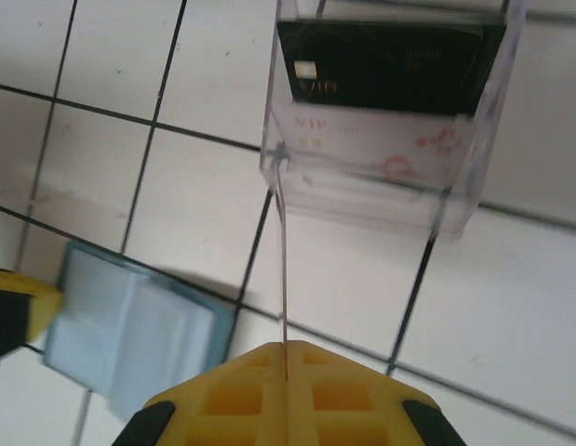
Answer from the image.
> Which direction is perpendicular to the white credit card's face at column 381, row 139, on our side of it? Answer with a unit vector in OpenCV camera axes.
x=-0.28, y=0.90, z=-0.33
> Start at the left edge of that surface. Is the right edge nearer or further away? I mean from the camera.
nearer
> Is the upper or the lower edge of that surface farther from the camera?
lower
